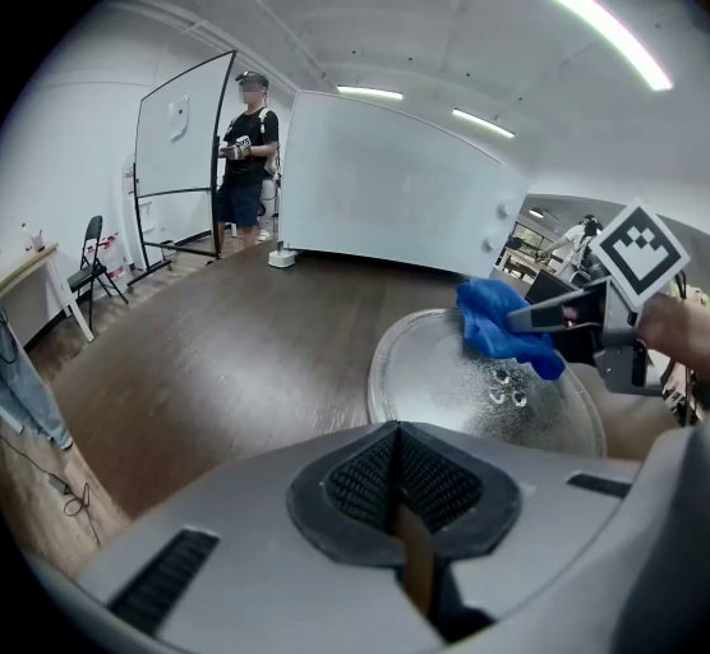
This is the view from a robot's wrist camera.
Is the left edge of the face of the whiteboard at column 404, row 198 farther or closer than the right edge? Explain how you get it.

Normal (right, down, forward): x=0.12, y=0.63, z=-0.77
Result: Closer

